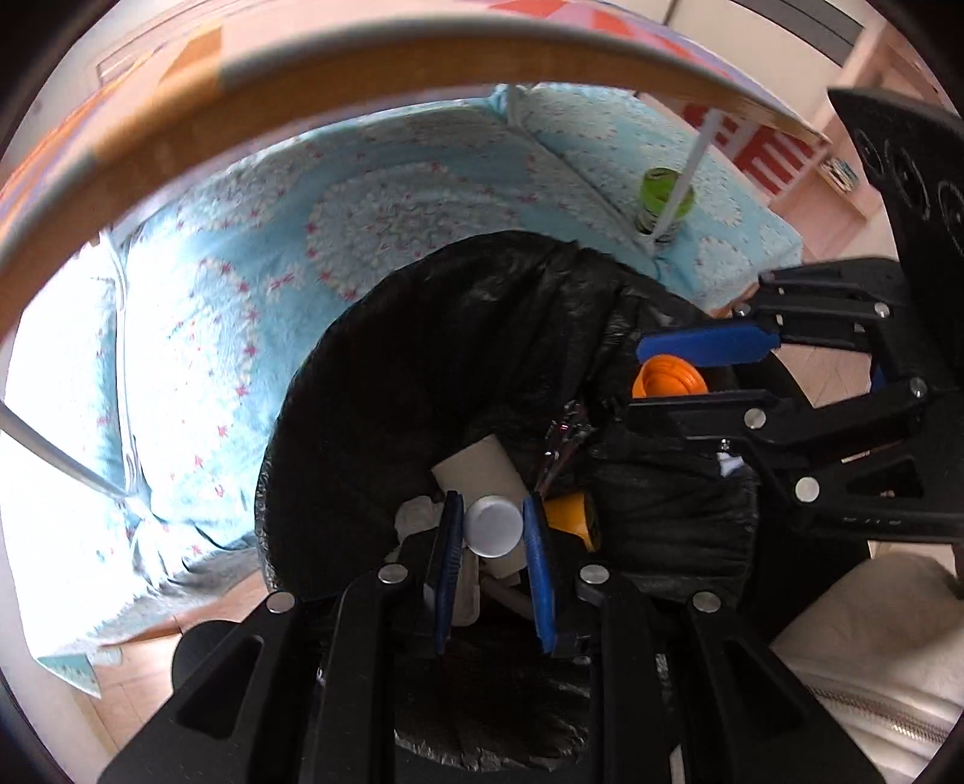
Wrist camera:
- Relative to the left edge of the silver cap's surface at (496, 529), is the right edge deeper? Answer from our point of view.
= yes
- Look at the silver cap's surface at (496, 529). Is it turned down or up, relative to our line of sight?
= down
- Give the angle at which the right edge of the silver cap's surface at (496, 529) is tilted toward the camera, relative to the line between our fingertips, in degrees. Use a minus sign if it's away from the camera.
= -12
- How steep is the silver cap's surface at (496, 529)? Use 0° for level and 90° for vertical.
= 28 deg
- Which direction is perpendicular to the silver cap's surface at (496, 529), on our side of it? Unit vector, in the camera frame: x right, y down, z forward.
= x=0.20, y=0.14, z=-0.97
